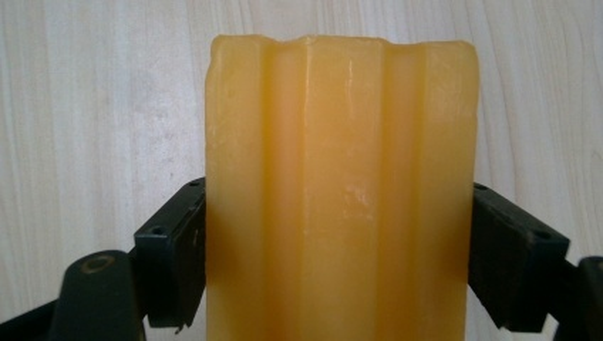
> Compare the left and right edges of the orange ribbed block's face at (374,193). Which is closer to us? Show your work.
Normal (right, down, forward): [0.07, 0.02, -1.00]
Result: left
